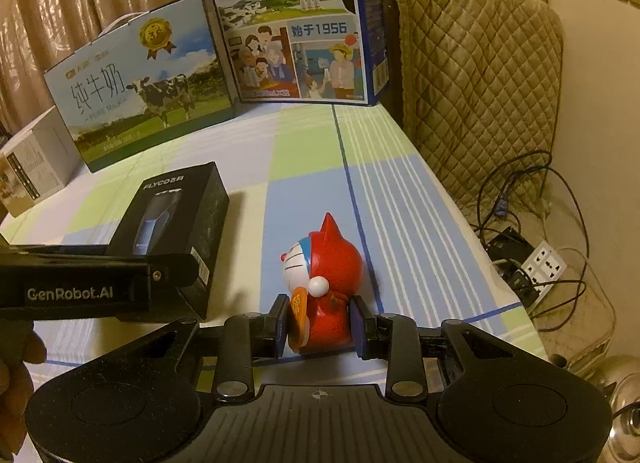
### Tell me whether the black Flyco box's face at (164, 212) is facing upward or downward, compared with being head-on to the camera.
up

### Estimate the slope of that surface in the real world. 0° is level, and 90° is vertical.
0 deg

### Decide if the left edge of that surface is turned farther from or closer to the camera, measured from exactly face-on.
farther

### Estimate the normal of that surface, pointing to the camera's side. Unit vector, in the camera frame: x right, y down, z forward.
(-0.14, -0.68, -0.72)

